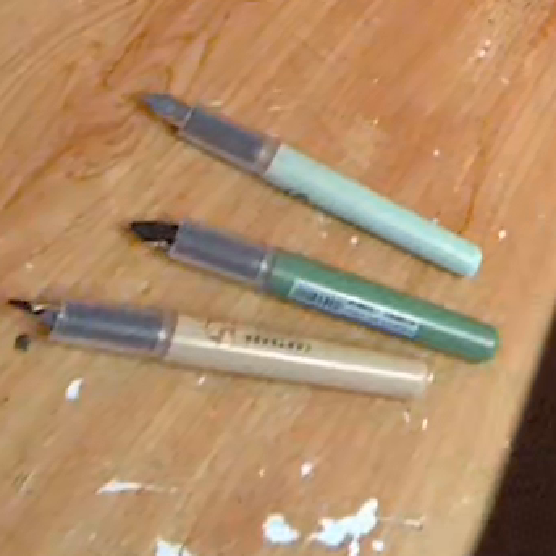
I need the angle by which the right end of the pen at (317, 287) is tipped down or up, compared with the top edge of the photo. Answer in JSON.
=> {"direction": "down", "degrees": 19}
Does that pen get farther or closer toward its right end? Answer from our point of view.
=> Farther.
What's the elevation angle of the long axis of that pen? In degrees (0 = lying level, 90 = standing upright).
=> 1 degree.
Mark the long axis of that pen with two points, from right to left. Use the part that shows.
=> (497, 348) and (132, 224)
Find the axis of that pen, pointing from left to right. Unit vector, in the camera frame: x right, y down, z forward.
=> [0.92, 0.34, 0.18]
